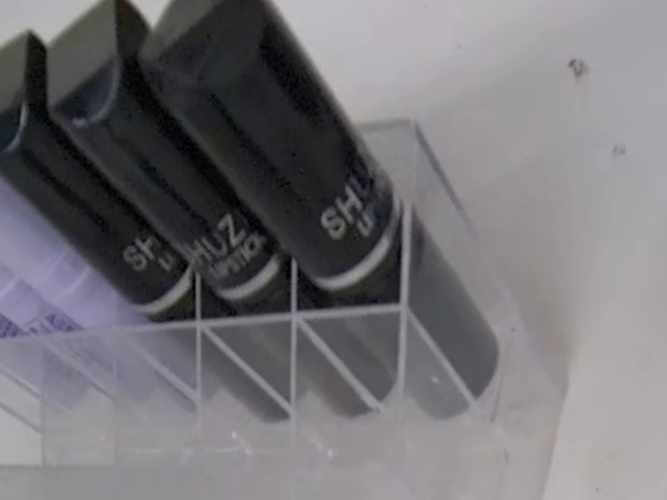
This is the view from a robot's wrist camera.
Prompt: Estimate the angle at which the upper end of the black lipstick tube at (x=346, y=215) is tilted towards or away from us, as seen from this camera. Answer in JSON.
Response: {"direction": "towards", "degrees": 33}

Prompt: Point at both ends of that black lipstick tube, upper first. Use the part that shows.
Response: (x=159, y=19) and (x=499, y=374)

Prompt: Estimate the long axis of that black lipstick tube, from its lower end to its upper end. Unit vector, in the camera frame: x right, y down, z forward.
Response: x=-0.66, y=-0.53, z=-0.53

